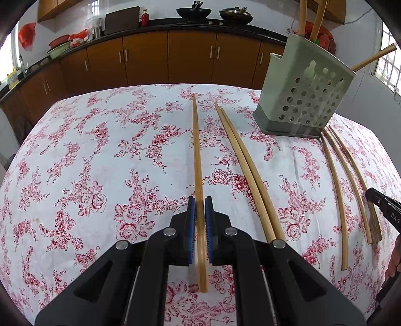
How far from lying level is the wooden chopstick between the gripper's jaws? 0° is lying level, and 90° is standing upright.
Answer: 0 deg.
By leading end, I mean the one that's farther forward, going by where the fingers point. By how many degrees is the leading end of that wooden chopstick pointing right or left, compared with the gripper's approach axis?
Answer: 3 deg left.
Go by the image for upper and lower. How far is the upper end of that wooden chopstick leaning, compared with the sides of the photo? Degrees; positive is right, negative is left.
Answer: -3
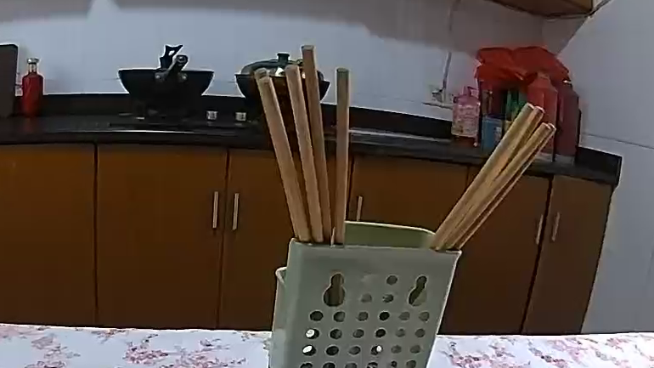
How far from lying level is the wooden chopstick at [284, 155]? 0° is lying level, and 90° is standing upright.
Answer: 58 deg.
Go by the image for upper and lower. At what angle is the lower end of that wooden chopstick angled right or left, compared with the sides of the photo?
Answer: 14 deg right.
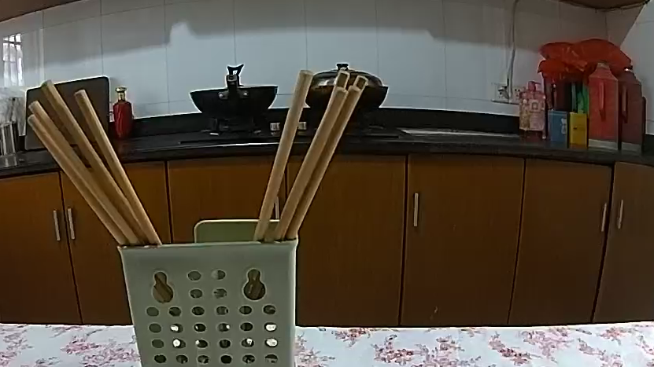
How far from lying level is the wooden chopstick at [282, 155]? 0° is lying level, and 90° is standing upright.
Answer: 62 deg.
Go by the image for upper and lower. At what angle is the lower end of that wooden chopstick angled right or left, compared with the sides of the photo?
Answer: 16 deg left.
